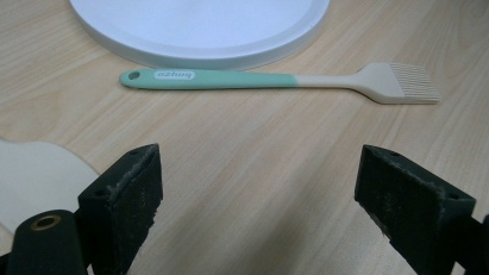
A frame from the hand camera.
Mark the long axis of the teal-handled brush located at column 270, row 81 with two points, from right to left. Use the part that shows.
column 442, row 83 and column 120, row 79
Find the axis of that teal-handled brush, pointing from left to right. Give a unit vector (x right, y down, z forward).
(0.99, -0.01, 0.11)
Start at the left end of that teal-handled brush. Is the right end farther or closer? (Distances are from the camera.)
Farther.
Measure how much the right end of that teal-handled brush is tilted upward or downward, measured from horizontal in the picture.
Down by 1°.
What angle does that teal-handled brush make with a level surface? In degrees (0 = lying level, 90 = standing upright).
0°.
